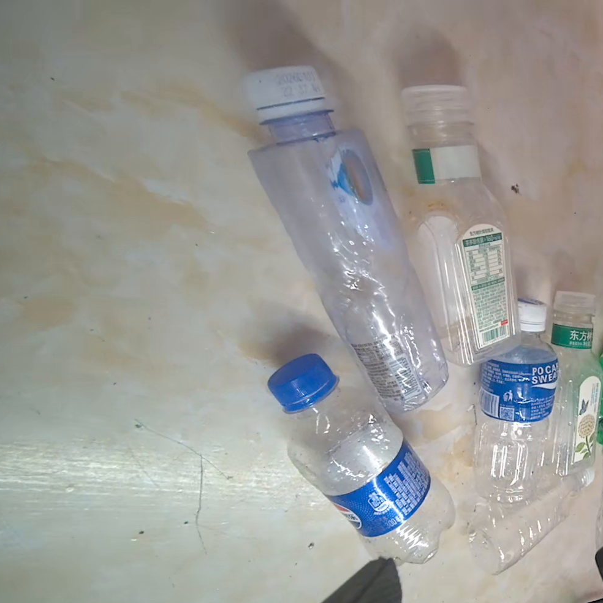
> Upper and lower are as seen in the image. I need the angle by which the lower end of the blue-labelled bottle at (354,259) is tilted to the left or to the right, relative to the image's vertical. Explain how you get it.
Ends: lower (417,407); upper (273,68)
Result: right by 23°
